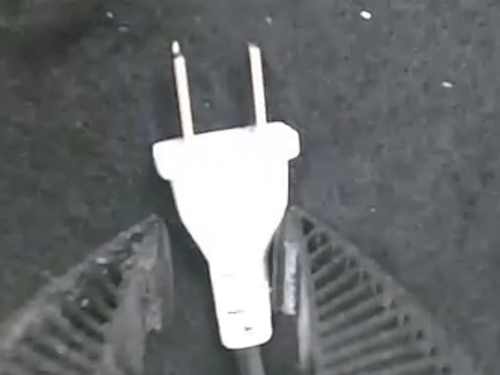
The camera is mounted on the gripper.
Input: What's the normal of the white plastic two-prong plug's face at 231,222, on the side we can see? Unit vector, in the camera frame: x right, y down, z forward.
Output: (0.15, 0.27, -0.95)
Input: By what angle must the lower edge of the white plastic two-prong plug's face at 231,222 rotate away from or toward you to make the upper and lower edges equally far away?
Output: Turn it 19° toward me
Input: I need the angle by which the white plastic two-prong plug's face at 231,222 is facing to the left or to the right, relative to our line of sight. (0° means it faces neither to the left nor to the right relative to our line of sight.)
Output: 7° right
